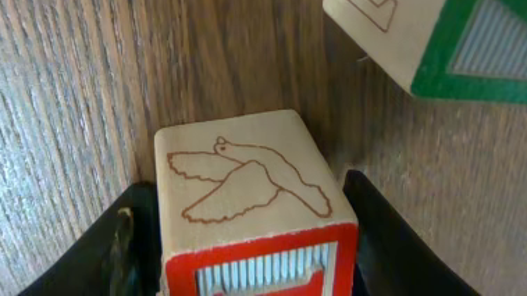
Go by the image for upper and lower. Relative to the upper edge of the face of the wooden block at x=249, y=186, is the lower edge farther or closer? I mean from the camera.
Closer
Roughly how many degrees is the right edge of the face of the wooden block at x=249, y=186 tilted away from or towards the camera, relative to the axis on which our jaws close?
1 degree towards
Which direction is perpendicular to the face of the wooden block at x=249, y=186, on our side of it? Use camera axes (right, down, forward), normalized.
x=0.04, y=-0.74, z=-0.67
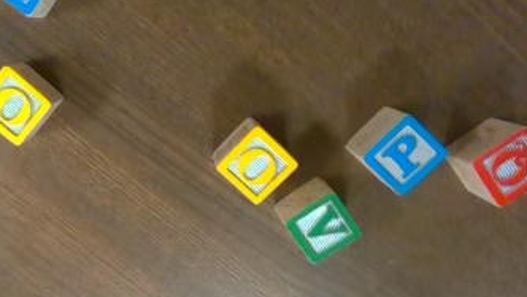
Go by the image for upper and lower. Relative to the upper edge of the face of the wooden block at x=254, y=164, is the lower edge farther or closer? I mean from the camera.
Farther
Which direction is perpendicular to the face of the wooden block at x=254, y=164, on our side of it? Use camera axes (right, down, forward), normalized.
x=0.14, y=0.21, z=-0.97
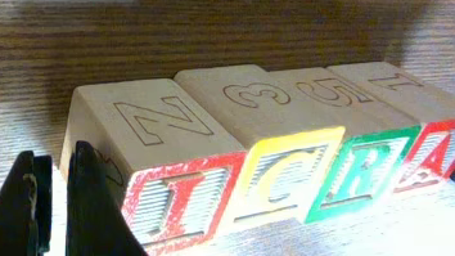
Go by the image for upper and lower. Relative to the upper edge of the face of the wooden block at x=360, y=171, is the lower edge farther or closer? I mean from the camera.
Farther
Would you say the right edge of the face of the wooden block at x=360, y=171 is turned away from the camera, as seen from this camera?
Yep
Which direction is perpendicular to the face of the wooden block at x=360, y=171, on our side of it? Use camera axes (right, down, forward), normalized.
x=0.60, y=0.58, z=-0.56
